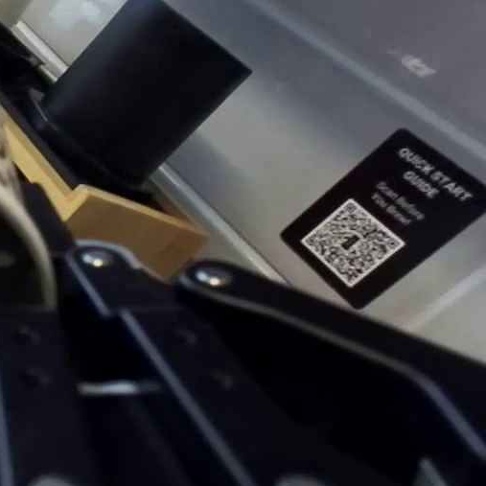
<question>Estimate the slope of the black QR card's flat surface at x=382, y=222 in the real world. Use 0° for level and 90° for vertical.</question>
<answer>90°</answer>
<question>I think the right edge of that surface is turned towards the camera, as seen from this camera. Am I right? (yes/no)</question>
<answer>yes</answer>
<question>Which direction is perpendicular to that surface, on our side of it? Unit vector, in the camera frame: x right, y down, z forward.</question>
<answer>x=-0.40, y=-0.16, z=-0.90</answer>
